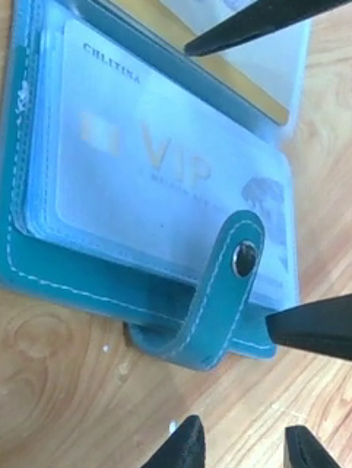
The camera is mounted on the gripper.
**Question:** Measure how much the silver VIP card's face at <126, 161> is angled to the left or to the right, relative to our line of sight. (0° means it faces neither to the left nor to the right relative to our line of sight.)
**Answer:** 44 degrees right.

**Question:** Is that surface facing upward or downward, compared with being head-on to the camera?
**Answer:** Up.

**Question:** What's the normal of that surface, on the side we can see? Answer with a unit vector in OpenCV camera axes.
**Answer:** x=0.71, y=-0.23, z=-0.66

